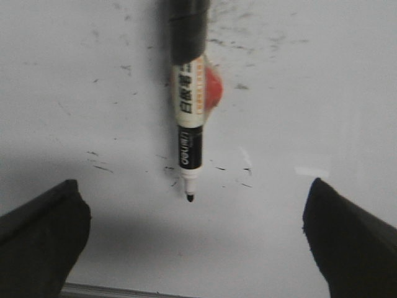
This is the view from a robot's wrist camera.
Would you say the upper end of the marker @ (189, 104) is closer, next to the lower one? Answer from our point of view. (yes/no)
Yes.
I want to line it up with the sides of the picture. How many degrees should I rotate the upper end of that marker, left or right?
Turn it 1 deg right.
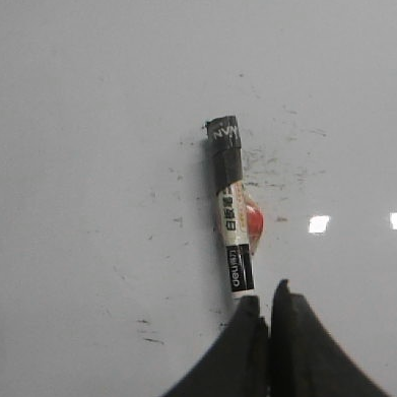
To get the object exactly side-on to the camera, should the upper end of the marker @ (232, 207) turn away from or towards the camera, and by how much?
Turn it 6 deg towards the camera.
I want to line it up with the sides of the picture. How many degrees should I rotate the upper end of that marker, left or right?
Turn it 7 deg right.
